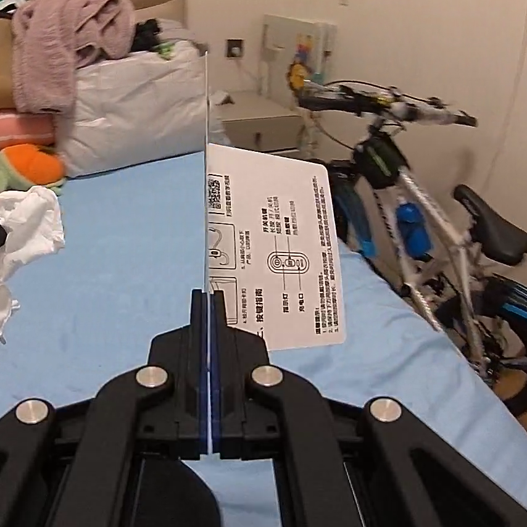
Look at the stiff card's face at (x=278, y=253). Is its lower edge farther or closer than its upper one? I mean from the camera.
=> closer
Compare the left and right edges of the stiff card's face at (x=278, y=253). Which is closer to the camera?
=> the left edge
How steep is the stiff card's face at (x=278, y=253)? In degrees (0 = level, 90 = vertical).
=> 40 degrees
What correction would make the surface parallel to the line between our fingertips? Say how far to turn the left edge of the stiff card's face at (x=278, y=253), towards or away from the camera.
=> turn it away from the camera by 22 degrees
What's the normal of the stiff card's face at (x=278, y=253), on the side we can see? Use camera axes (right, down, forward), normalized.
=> [0.51, -0.23, -0.83]
